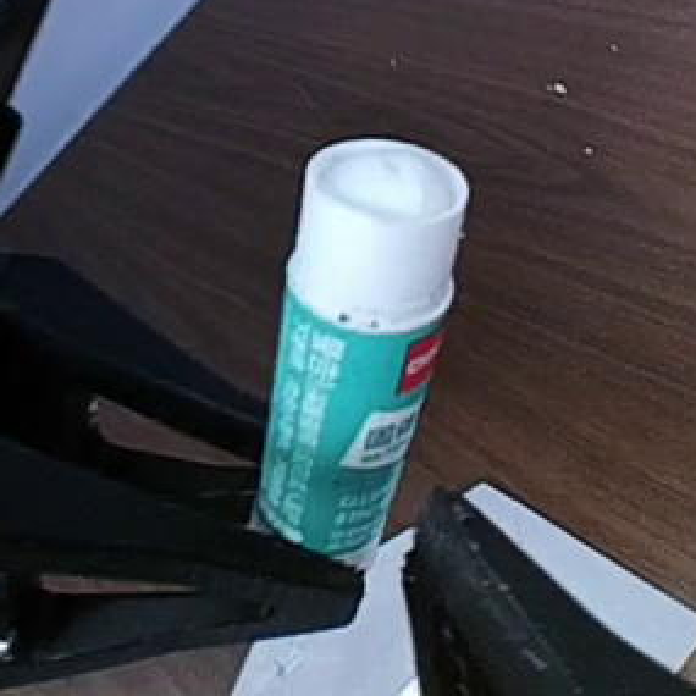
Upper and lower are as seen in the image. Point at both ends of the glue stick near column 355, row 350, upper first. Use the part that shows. column 388, row 140 and column 311, row 558
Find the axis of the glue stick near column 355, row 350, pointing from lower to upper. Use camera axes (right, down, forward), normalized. (0.13, -0.79, -0.60)
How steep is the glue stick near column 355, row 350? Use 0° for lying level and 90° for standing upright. 56 deg
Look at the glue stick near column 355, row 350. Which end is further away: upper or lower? The lower end
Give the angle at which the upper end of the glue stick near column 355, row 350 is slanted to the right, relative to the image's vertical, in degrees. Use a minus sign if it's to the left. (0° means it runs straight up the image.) 10
